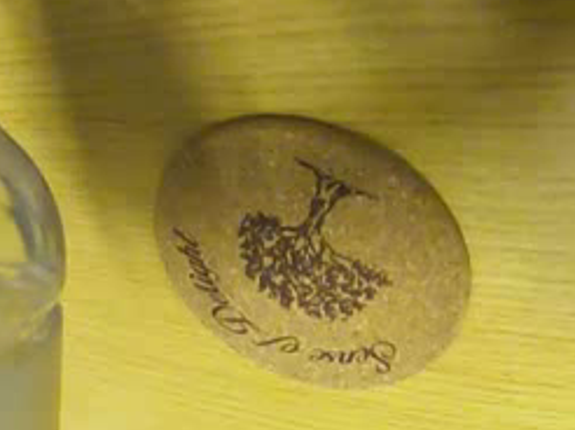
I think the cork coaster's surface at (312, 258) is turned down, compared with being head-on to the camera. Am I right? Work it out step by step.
Normal (right, down, forward): x=-0.43, y=0.55, z=-0.71
Result: Yes.

